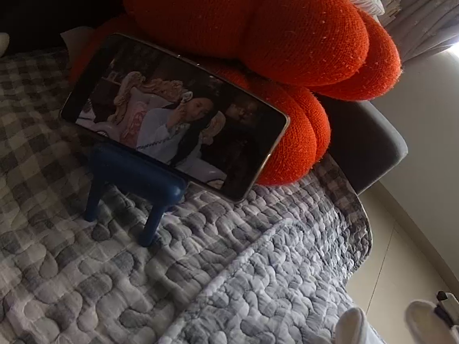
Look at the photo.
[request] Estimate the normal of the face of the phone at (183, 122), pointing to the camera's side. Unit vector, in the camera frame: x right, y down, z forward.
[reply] [0.14, -0.02, -0.99]
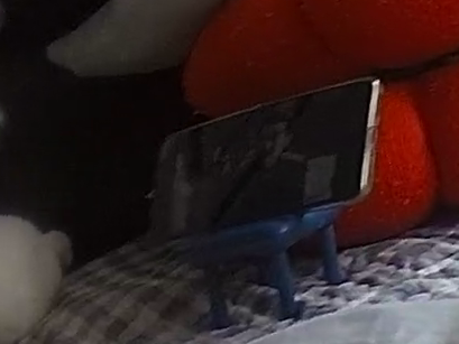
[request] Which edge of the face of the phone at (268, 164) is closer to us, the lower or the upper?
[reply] Lower
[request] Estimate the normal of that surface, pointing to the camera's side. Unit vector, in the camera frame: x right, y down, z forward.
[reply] [-0.64, -0.27, -0.72]
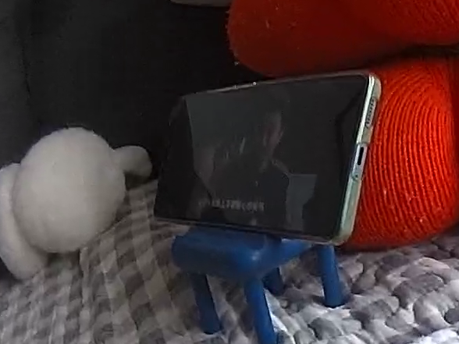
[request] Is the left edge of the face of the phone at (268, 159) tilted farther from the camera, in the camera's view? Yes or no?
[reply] Yes
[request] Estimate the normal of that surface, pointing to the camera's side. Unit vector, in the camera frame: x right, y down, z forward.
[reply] [-0.79, -0.17, -0.59]
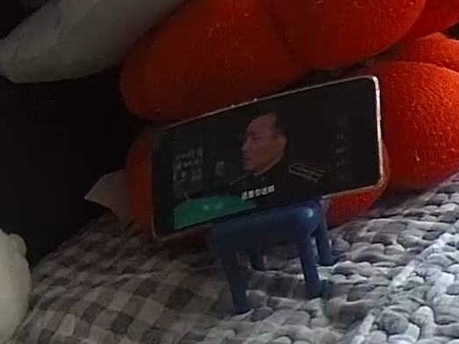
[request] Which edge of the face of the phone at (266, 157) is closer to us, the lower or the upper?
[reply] Lower
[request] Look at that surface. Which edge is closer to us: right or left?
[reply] Right
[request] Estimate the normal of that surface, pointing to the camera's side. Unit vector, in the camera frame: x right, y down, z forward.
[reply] [-0.38, -0.25, -0.89]
